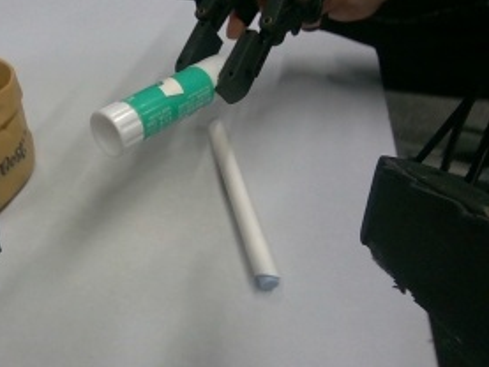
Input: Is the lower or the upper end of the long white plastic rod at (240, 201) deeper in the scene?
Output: The upper end.
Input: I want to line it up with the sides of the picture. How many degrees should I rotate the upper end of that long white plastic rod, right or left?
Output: Turn it 19° right.
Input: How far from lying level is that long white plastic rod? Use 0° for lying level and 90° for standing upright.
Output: 0°.
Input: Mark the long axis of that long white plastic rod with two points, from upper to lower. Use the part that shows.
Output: (212, 120) and (271, 289)
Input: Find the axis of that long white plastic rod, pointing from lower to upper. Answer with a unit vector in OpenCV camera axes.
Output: x=-0.26, y=-0.72, z=0.64
